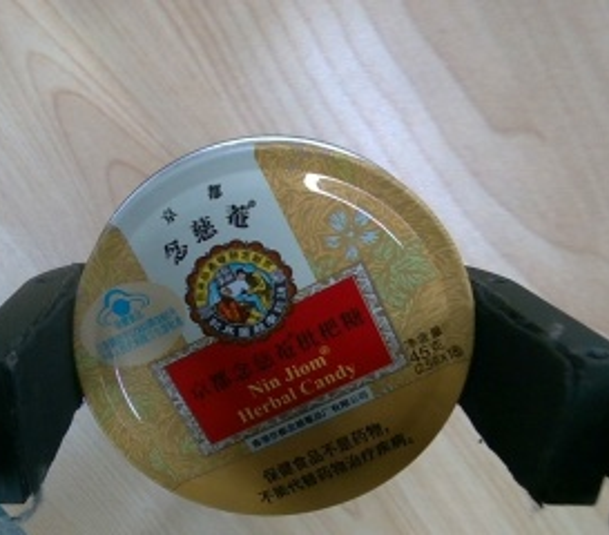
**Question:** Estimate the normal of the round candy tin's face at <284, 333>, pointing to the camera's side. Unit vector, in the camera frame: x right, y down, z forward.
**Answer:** (0.16, 0.21, -0.96)

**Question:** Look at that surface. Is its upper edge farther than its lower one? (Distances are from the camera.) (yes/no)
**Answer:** No.

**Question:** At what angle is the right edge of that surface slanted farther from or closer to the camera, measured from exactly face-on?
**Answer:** 7° farther.

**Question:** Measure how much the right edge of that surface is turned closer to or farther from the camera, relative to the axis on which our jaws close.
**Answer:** 0°.

